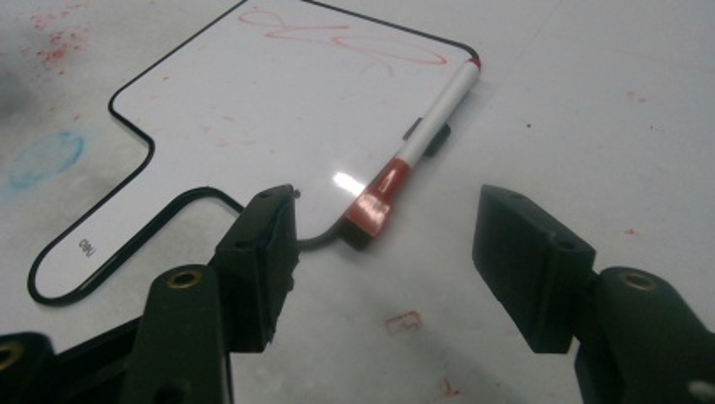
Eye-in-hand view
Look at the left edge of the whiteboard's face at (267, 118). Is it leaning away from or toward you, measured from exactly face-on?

away from me

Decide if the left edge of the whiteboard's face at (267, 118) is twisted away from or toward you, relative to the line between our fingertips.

away from me

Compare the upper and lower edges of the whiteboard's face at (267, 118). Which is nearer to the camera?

the lower edge

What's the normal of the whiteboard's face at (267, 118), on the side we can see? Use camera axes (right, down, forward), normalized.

[-0.16, -0.53, -0.83]

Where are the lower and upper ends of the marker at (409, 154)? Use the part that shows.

(346, 241) and (479, 59)

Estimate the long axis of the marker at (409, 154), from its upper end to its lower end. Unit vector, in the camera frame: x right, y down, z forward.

[-0.55, 0.72, -0.42]

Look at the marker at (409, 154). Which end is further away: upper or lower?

the upper end

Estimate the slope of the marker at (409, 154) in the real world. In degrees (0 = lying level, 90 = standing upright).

3°

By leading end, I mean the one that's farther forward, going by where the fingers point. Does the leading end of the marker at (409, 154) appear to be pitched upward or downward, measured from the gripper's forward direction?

upward

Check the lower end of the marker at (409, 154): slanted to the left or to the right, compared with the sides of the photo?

to the left

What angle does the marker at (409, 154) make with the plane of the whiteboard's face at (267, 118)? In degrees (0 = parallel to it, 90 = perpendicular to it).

3°

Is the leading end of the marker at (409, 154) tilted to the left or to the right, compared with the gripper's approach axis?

to the right

